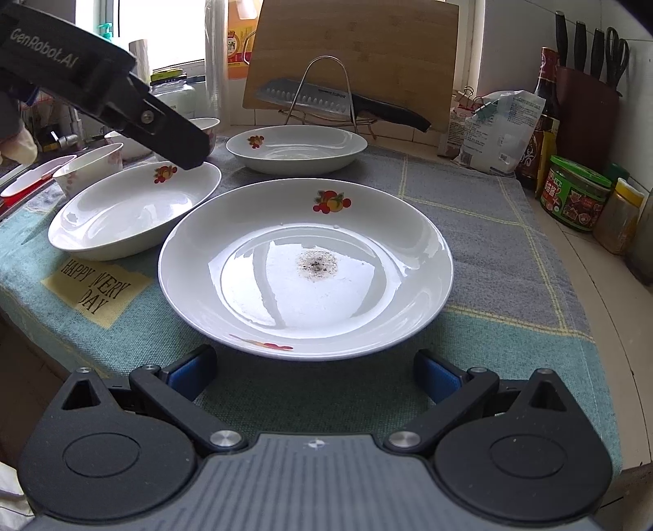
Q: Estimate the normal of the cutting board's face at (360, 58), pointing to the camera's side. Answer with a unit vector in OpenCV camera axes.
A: [-0.24, 0.29, -0.93]
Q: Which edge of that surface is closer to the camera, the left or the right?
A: Right
